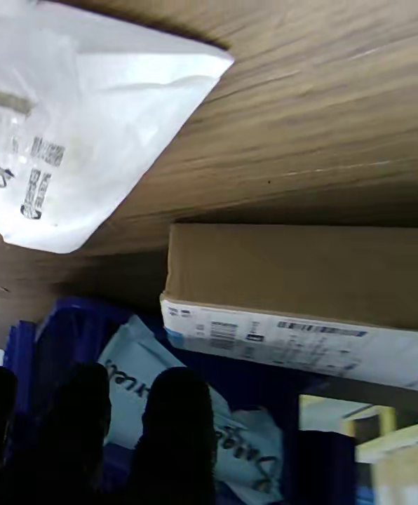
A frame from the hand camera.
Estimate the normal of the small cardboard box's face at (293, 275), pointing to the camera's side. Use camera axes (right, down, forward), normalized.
x=0.03, y=-0.60, z=-0.80

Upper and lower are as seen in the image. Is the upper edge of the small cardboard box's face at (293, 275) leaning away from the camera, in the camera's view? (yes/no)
Yes.

